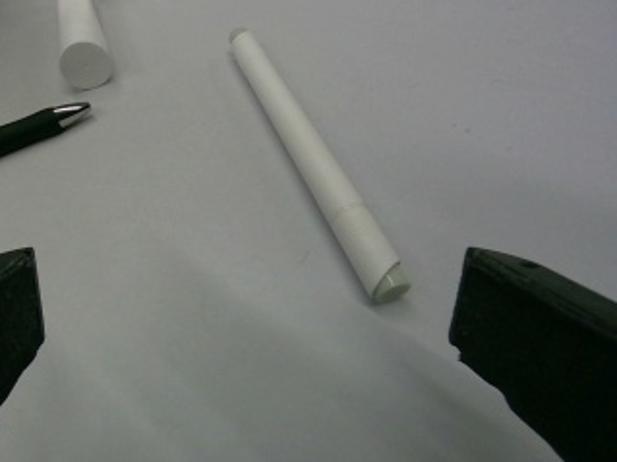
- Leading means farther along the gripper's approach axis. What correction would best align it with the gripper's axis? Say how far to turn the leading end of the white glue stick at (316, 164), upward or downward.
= turn it downward by 34°
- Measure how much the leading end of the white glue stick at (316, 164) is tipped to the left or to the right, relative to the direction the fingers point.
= to the left by 17°
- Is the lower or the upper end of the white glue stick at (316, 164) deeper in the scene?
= the upper end
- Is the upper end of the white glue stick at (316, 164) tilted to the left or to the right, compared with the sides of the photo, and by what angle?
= to the left by 32°
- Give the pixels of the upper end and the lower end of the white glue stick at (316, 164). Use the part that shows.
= (234, 31) and (397, 297)
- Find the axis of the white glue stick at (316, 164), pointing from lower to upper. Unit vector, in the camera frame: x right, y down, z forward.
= x=-0.39, y=-0.76, z=0.52
